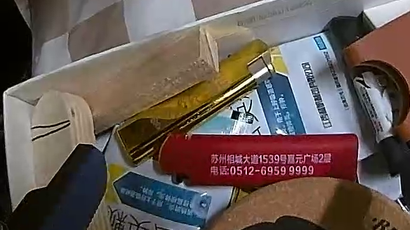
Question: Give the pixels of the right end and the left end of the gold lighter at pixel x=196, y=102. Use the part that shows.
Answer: x=273, y=55 and x=120, y=148

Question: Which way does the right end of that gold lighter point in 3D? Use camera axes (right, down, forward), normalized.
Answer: (0.85, -0.53, 0.01)

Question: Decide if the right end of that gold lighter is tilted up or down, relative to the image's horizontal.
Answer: up

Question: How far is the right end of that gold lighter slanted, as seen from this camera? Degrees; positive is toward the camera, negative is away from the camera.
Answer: 0

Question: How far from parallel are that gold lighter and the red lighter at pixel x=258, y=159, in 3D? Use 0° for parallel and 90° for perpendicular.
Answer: 31 degrees

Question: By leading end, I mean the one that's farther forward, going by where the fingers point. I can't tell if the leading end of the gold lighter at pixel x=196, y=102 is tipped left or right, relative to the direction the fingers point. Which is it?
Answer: right

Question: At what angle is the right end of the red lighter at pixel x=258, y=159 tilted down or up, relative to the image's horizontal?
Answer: up by 3 degrees

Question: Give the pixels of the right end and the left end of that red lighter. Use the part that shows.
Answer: x=358, y=152 and x=157, y=161

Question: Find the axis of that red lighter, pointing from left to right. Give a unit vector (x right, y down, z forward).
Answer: (0.99, -0.03, -0.15)

